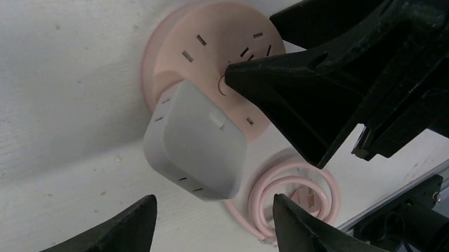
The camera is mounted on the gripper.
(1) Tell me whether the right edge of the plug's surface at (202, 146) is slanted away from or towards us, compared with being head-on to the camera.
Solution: away
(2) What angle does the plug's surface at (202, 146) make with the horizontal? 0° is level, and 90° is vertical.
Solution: 38°
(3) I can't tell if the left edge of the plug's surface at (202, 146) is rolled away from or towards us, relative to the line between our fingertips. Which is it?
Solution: towards
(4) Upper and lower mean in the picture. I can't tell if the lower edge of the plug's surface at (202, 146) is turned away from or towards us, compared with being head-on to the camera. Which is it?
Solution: towards
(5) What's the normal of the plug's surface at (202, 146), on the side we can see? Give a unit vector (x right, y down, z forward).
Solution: x=0.73, y=-0.24, z=-0.64
